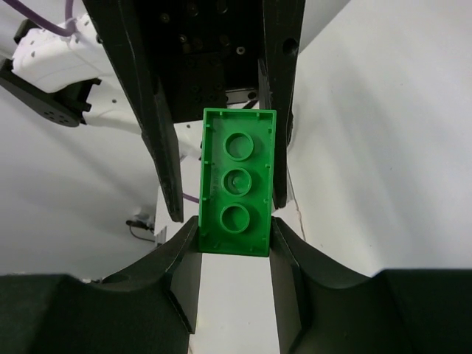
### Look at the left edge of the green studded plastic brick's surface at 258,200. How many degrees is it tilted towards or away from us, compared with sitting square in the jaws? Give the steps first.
Normal (right, down, forward): [-0.13, -0.12, -0.98]
Line between the fingertips: [1.00, -0.01, -0.01]
Result: 7 deg away from us

